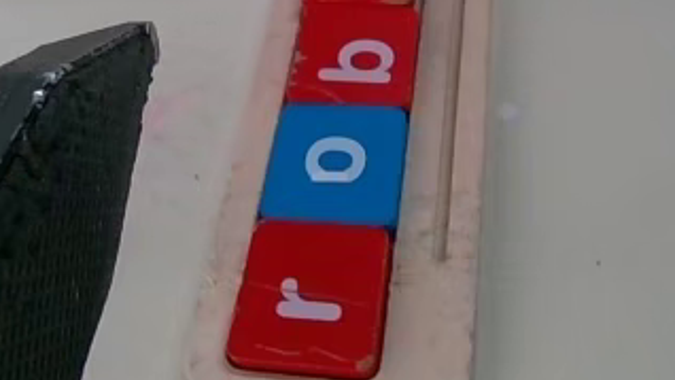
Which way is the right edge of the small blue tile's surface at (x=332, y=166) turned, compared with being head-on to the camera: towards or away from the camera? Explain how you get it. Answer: Normal (right, down, forward): x=-0.14, y=-0.45, z=-0.88
Result: Towards.
